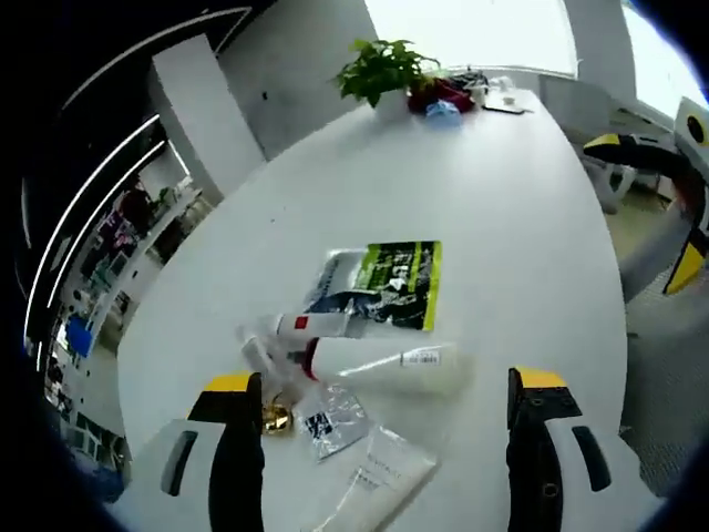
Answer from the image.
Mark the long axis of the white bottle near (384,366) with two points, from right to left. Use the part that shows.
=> (466,367) and (303,357)
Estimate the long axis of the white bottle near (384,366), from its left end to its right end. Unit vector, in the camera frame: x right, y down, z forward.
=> (0.91, -0.07, -0.40)
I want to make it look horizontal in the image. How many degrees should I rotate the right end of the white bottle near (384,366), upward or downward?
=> Turn it up by 4 deg.
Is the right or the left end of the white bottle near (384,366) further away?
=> Left.
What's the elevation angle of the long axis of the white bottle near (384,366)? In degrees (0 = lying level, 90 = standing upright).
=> 0 deg.
